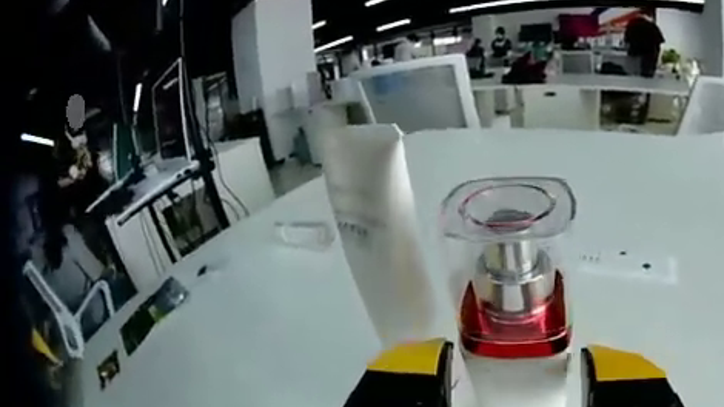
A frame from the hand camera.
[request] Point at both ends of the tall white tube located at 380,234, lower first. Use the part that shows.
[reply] 415,345 and 357,119
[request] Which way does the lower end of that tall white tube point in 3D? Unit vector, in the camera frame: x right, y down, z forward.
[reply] [0.23, 0.94, 0.27]
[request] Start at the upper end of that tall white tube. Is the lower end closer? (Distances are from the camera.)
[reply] No.
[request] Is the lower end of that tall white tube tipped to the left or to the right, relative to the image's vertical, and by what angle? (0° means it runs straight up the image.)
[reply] 14° to the right.
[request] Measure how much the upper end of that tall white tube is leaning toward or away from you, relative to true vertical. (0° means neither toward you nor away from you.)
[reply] 6° away from me.
